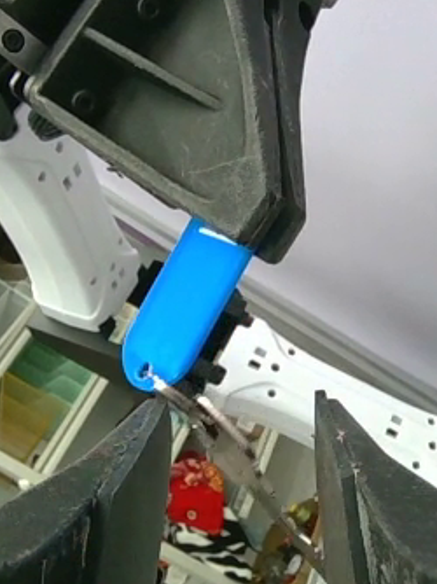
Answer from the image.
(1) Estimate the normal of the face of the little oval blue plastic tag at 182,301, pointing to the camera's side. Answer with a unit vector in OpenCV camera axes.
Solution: (-0.52, -0.37, -0.77)
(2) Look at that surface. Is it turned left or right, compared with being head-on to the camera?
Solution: left
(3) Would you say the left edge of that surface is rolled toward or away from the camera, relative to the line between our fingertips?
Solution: away from the camera
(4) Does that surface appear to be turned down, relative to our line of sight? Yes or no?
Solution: no
